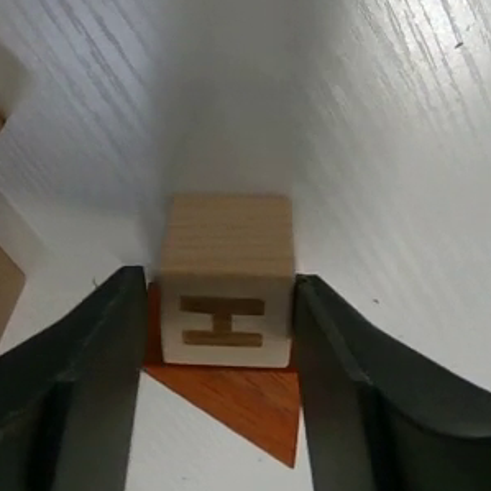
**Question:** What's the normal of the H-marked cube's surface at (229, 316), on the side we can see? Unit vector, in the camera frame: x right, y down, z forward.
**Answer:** [0.00, 0.60, -0.80]

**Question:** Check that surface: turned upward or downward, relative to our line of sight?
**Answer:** down

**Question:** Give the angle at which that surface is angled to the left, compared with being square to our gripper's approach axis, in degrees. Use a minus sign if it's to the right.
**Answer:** 2

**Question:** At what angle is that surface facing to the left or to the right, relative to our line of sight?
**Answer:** 2 deg left

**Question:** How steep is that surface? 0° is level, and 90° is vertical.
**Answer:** 3 deg

